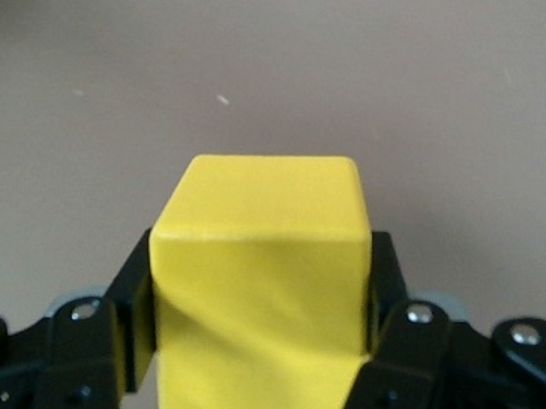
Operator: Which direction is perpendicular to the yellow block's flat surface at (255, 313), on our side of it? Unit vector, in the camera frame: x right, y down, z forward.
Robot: [-0.08, 0.35, -0.93]
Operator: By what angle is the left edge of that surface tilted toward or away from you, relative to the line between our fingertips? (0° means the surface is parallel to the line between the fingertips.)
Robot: Away from me by 2°.
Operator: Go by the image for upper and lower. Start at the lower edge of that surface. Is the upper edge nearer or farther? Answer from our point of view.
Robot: Nearer.
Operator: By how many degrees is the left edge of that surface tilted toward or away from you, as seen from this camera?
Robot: Away from me by 7°.
